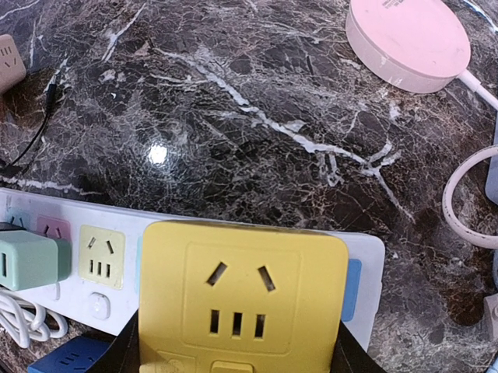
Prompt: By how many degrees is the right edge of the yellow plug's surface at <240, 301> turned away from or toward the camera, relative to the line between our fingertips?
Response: 3 degrees toward.

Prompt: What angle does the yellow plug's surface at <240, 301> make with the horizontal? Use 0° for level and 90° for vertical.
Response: 2 degrees.

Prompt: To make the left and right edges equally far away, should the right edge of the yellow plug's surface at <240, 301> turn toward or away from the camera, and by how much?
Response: Turn it 4 degrees away from the camera.

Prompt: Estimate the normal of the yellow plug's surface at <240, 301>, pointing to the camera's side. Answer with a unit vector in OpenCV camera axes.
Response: x=-0.04, y=-0.14, z=-0.99

